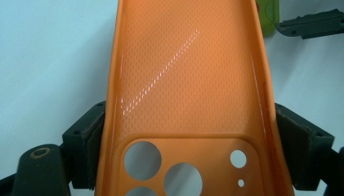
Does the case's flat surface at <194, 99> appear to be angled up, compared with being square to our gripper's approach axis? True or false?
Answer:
True.
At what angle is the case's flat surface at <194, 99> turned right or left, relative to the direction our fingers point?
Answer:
Right by 2 deg.
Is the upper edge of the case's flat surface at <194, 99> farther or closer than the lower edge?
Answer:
Farther.
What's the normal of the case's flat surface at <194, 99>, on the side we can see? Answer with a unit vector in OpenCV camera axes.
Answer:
(0.04, -0.33, -0.94)
